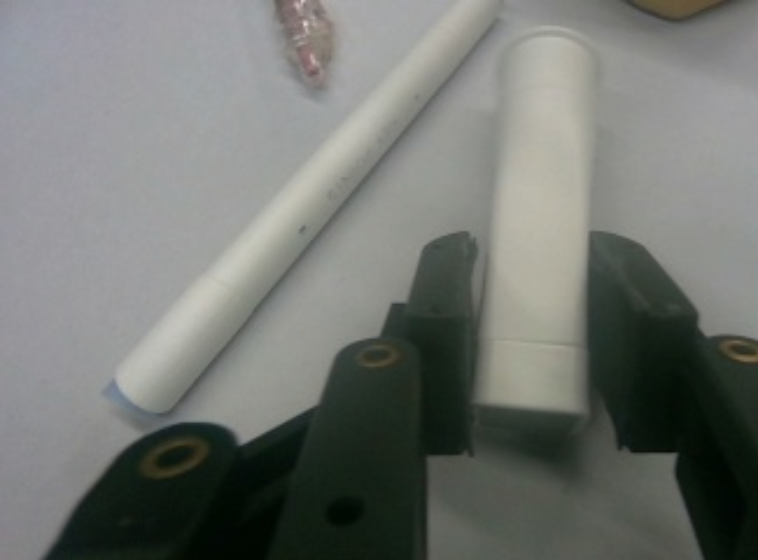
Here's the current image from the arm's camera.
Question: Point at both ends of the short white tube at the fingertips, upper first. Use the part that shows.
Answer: (549, 29) and (531, 443)

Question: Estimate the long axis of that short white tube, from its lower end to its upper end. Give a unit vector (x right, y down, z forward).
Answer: [0.16, -0.92, 0.36]

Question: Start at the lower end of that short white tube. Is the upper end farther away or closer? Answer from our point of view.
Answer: farther away

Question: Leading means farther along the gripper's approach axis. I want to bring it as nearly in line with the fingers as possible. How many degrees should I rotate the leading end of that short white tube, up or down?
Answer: turn it 49° down

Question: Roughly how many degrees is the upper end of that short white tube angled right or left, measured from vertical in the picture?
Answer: 2° right

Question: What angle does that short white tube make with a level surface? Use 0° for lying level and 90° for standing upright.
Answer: 6°

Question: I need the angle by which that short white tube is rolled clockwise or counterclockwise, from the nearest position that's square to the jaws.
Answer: 5° clockwise

